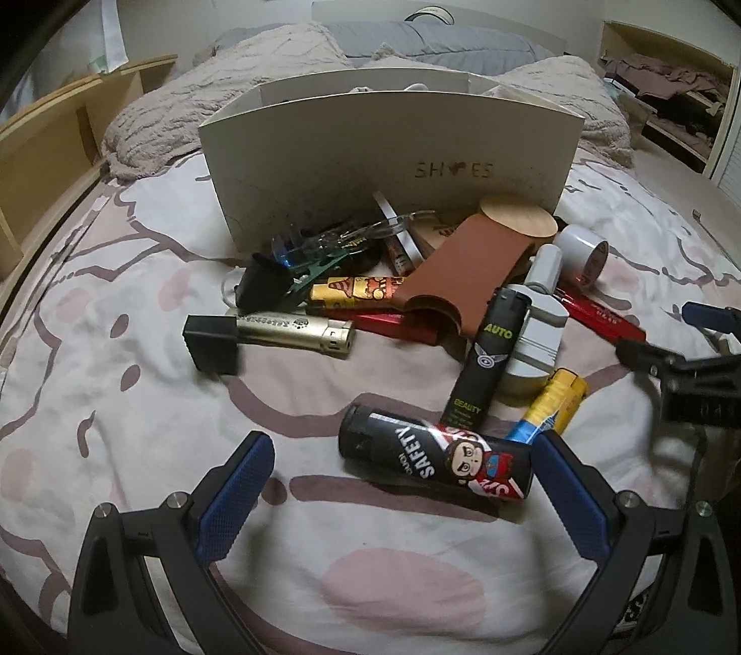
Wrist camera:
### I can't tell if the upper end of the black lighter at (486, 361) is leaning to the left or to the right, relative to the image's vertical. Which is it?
To the right

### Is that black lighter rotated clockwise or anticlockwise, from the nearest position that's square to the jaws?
Clockwise

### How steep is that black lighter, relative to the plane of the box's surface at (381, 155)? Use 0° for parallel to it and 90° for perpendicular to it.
45 deg

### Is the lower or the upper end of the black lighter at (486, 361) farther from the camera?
The upper end

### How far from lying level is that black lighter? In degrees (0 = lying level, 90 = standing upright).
22 deg

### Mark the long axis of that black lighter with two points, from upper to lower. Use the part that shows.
(514, 290) and (455, 430)

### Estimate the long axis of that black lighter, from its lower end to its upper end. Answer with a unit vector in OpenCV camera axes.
x=0.46, y=-0.87, z=0.19

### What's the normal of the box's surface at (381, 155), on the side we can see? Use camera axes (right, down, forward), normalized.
x=0.17, y=0.77, z=-0.62

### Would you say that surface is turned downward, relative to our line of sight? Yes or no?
Yes

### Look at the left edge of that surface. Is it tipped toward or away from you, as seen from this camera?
Toward me

